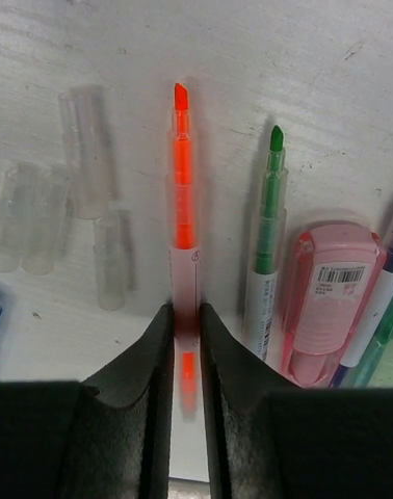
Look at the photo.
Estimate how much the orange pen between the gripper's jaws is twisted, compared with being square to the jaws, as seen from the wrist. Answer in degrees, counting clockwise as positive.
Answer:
-1
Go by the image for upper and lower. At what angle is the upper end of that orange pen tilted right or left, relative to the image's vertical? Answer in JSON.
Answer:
{"direction": "left", "degrees": 1}
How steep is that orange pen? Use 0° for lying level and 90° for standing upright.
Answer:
2°
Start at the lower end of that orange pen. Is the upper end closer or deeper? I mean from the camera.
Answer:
closer
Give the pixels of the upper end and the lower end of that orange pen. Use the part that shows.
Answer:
column 180, row 83 and column 188, row 411
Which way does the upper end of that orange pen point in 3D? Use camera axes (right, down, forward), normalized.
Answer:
(0.00, -0.82, -0.57)
